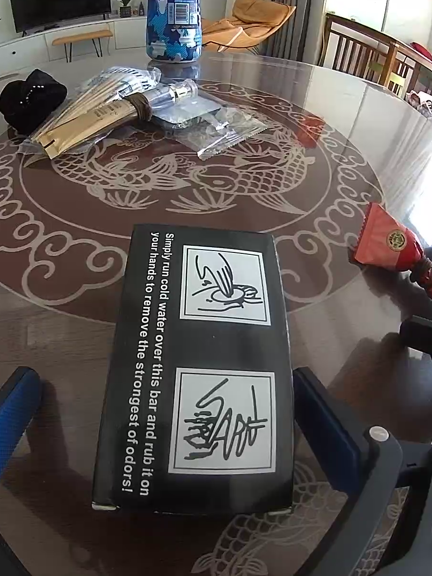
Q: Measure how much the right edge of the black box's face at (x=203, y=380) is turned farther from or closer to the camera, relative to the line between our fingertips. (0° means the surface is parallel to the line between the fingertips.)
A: closer by 1°
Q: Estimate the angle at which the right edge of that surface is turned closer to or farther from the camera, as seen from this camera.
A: farther by 8°
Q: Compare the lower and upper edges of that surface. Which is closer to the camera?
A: lower
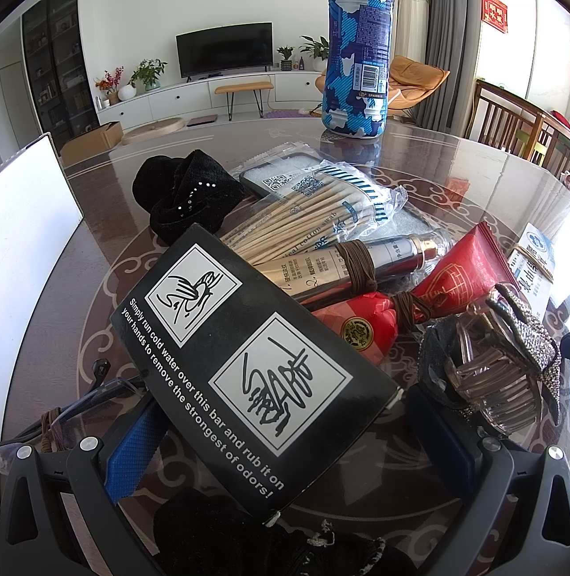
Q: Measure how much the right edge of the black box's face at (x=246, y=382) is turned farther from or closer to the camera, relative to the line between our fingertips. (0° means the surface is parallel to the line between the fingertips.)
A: closer by 10°
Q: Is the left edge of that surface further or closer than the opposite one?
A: further
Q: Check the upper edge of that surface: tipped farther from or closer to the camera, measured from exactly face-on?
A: farther
